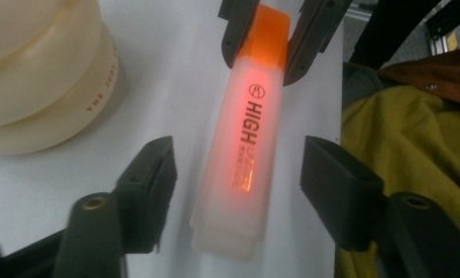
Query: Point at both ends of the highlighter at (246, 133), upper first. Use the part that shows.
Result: (272, 6) and (221, 255)
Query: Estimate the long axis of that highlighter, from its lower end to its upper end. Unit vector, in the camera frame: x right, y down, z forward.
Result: x=0.21, y=-0.90, z=0.38
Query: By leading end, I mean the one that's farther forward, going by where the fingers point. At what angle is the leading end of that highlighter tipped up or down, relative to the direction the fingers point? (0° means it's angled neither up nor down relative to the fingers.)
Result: 50 deg up.
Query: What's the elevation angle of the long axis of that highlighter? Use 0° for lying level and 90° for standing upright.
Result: 1 deg.
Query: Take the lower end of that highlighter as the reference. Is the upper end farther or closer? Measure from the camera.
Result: Farther.
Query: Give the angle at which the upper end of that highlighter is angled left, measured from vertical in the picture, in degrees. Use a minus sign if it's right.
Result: -12
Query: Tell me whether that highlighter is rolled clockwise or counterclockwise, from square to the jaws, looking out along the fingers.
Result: Clockwise.
